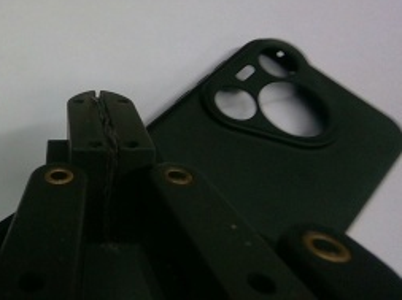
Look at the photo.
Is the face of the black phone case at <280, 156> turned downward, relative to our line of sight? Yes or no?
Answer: no
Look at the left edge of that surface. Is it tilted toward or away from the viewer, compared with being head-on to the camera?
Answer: toward
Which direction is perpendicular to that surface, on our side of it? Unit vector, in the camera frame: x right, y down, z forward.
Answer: x=0.37, y=-0.40, z=-0.84
